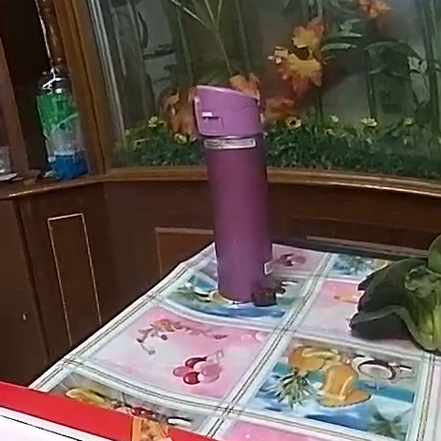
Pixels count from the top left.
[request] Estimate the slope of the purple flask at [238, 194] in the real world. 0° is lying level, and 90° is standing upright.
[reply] 86 degrees
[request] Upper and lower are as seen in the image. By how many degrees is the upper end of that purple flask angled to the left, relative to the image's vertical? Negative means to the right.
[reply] 6
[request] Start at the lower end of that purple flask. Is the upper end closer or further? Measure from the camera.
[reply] Closer
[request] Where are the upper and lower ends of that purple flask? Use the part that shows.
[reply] [223, 83] and [246, 306]
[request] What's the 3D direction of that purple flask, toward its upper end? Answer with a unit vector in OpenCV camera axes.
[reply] [-0.07, -0.97, -0.25]
